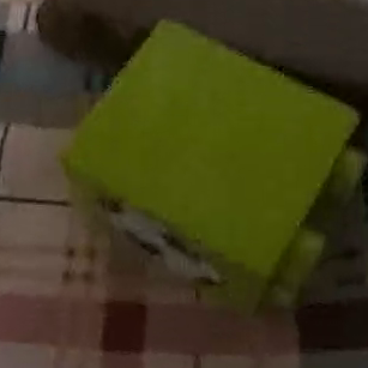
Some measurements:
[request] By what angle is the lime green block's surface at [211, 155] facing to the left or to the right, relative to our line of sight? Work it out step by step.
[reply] Normal (right, down, forward): [-0.04, -0.35, -0.93]
Result: 0 degrees
